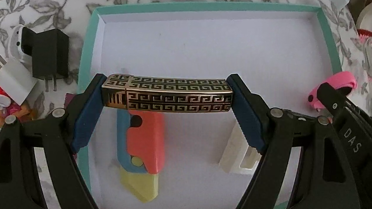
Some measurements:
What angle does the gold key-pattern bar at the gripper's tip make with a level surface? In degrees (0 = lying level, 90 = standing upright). 0 deg
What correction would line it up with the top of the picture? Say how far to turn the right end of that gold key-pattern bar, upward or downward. Turn it 3 deg up
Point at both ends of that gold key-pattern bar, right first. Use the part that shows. (233, 95) and (101, 89)
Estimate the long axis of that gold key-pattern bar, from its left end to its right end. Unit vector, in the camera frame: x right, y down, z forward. (1.00, 0.03, 0.08)
